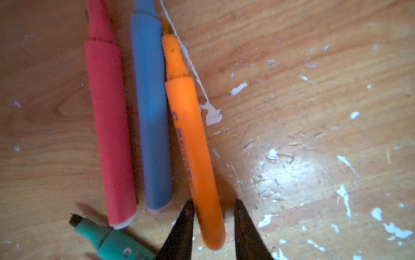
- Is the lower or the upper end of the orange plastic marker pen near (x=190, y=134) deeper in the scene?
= Lower.
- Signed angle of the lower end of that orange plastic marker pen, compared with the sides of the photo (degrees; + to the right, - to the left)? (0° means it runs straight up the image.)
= 13
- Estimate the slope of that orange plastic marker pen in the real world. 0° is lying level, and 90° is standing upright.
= 4°.
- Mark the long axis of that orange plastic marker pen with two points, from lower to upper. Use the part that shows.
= (x=218, y=249) and (x=165, y=22)
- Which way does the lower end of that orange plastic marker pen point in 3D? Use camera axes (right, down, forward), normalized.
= [0.23, 0.96, 0.14]
